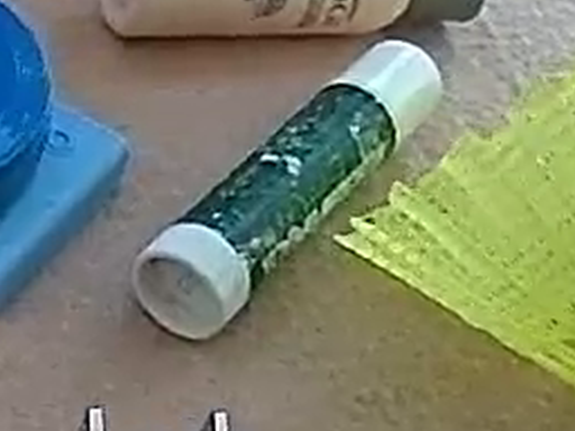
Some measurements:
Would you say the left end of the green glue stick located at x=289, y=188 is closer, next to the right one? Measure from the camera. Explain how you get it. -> Ends: left x=152, y=323; right x=428, y=54
Axis, right to left (right, down, forward): (-0.52, 0.53, -0.67)
Result: yes
